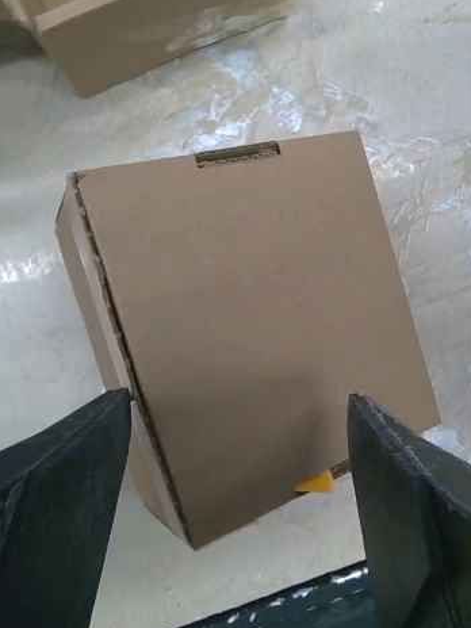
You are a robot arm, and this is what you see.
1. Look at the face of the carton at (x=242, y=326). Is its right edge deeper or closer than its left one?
Deeper
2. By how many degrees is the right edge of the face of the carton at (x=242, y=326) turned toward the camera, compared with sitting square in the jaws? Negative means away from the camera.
-23
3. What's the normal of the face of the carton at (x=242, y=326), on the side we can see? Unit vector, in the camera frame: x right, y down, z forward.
x=0.35, y=-0.09, z=-0.93
